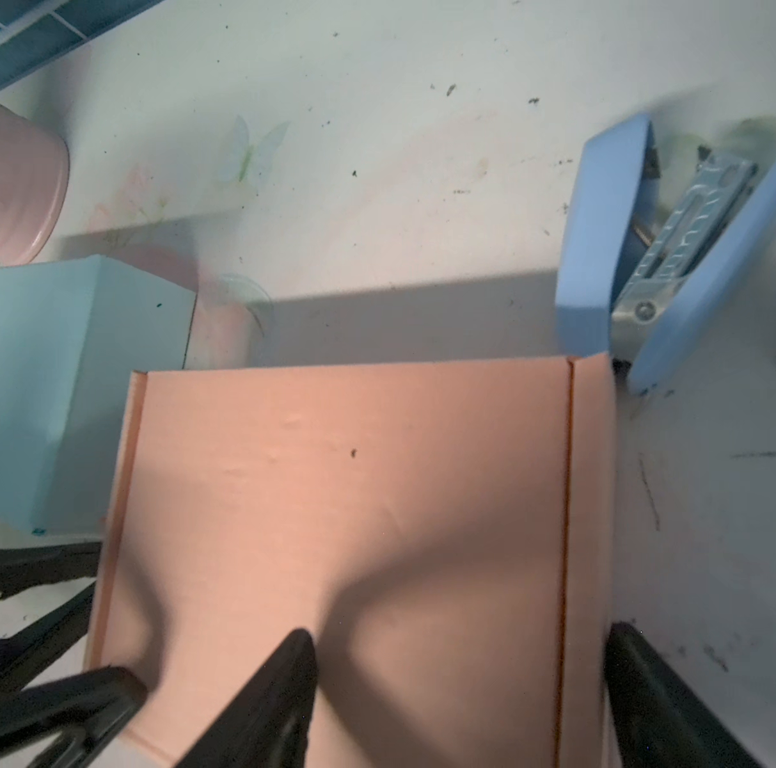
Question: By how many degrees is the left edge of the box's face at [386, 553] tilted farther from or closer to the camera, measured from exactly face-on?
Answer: 34° farther from the camera

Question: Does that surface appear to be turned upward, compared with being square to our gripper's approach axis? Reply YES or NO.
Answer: YES

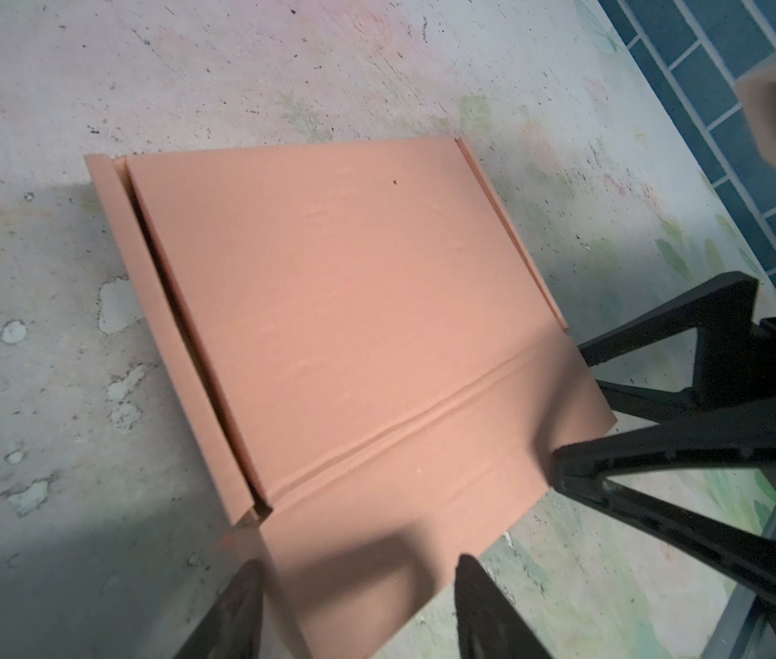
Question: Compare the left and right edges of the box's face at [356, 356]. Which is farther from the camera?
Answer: the right edge

